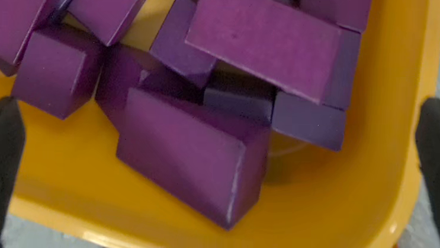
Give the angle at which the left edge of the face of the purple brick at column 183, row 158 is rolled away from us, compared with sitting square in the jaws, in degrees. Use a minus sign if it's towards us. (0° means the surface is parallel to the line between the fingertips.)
22
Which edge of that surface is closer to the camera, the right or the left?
right
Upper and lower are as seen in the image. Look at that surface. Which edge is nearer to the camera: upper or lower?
upper
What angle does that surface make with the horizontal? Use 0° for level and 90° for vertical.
17 degrees
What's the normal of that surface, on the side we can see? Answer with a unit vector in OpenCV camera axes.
x=-0.40, y=0.21, z=-0.89
